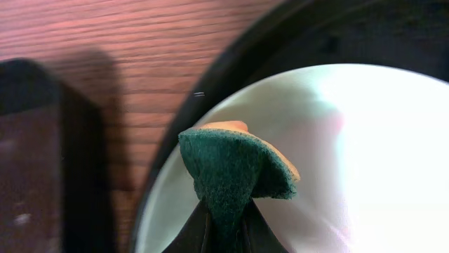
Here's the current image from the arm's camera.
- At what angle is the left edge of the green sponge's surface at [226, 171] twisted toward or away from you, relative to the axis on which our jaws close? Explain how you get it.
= Normal (right, down, forward): [-0.04, -0.17, -0.99]
Line between the fingertips: [1.00, 0.01, -0.01]
Result: Away by 2°
